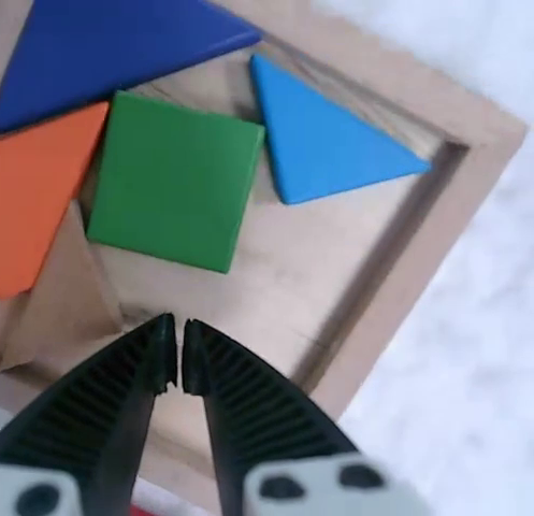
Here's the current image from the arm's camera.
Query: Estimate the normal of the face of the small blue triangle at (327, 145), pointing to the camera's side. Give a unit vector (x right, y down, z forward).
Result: x=0.14, y=0.17, z=-0.98
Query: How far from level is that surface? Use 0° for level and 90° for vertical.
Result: 4°
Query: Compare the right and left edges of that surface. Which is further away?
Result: The right edge
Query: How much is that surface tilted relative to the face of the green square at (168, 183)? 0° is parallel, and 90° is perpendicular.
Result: 6°
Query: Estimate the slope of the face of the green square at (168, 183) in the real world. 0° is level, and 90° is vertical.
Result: 3°
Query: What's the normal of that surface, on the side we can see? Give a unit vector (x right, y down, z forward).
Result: x=0.04, y=0.21, z=-0.98
